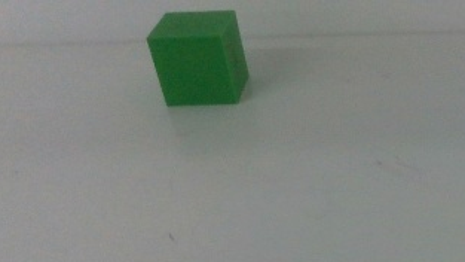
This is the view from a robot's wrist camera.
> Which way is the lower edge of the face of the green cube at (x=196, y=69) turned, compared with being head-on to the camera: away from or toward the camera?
Away
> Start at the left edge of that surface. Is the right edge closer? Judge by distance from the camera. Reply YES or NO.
YES
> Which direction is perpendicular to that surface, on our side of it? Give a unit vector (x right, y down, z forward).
x=-0.20, y=0.53, z=-0.83
